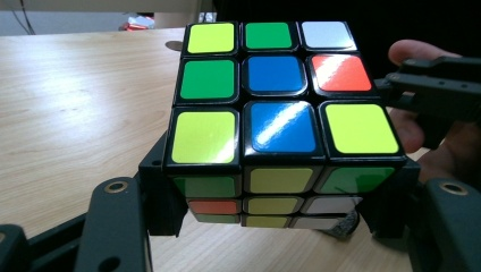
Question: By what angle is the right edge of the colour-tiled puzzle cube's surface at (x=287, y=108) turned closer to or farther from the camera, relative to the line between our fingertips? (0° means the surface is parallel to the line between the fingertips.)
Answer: 3 degrees closer

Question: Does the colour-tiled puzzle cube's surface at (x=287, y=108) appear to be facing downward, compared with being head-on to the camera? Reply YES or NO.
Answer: NO

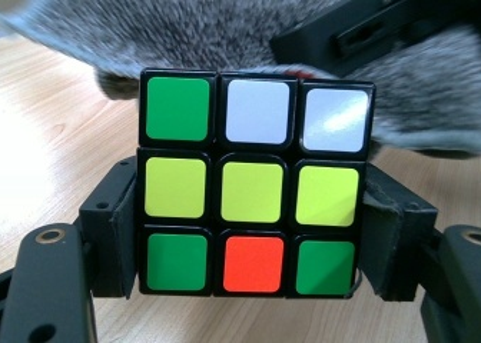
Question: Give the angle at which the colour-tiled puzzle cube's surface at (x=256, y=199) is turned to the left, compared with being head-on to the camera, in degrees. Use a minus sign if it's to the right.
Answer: -7

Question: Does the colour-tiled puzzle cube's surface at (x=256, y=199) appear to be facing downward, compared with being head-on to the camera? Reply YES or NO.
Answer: YES

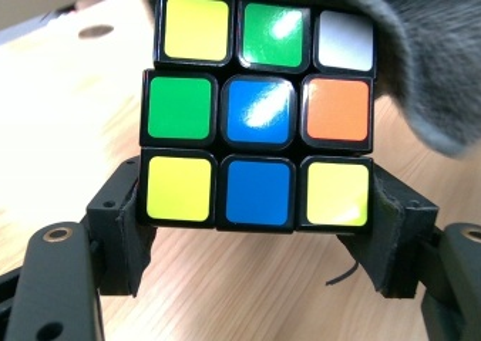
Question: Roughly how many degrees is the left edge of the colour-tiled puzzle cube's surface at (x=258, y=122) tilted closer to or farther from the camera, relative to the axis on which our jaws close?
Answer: 1 degree closer

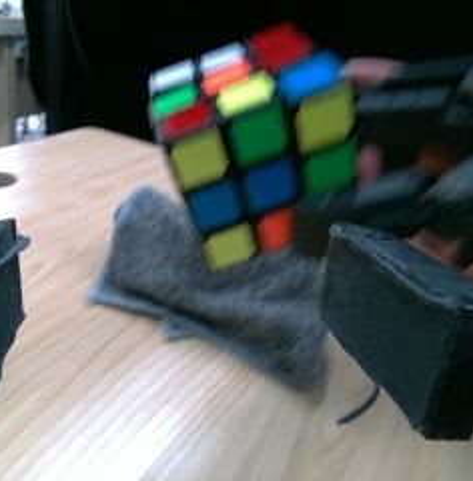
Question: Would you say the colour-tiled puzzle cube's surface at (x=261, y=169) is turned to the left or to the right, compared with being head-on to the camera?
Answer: right

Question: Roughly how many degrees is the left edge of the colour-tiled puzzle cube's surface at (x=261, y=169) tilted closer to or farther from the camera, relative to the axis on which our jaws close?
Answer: 1 degree farther

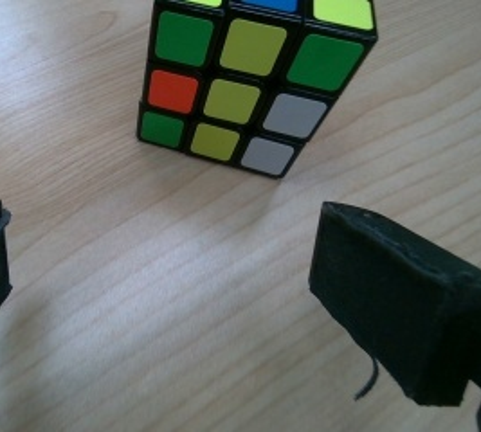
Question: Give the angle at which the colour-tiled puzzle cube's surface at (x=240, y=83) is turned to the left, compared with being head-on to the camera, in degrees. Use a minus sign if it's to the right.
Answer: 5

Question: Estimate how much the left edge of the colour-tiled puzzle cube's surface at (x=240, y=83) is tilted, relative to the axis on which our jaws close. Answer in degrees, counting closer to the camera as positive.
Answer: -16

